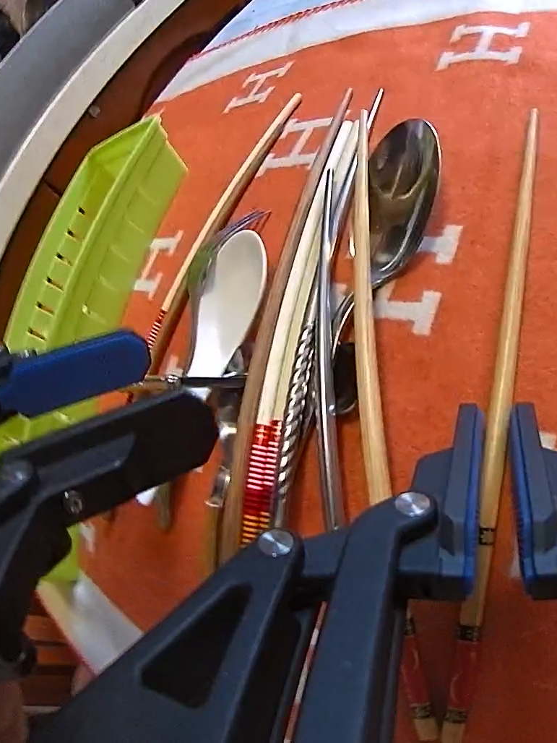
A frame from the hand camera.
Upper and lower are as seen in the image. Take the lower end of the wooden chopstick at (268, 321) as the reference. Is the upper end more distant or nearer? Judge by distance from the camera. more distant
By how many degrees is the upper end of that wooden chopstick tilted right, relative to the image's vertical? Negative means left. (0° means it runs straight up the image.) 14
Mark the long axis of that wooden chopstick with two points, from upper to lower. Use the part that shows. (351, 88) and (230, 564)
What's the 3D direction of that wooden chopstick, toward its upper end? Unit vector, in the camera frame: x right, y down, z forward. x=0.21, y=-0.94, z=0.27
